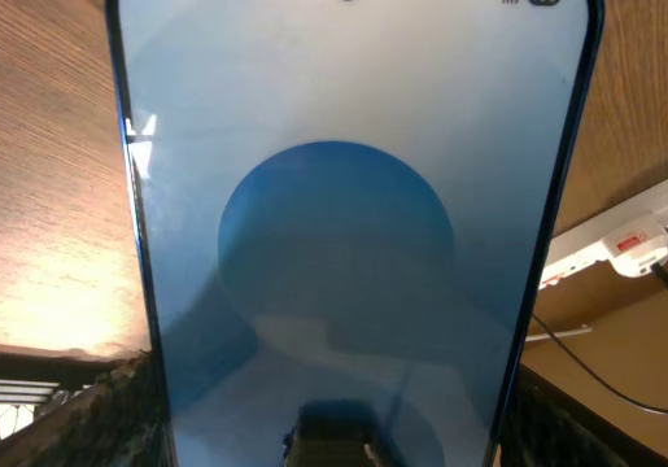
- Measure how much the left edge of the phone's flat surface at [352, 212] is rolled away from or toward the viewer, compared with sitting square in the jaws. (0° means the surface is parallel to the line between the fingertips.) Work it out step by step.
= Normal (right, down, forward): (-0.04, 0.39, -0.92)
Line between the fingertips: (1.00, 0.01, -0.01)
Result: 2° away from the viewer
